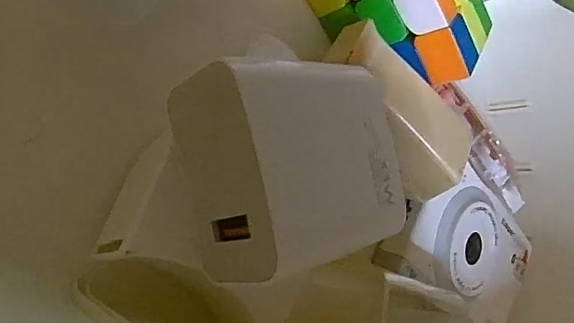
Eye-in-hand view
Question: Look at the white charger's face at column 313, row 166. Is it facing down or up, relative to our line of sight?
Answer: up

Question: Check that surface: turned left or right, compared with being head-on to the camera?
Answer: right

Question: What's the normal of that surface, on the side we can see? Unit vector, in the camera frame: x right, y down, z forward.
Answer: [0.71, -0.16, -0.69]

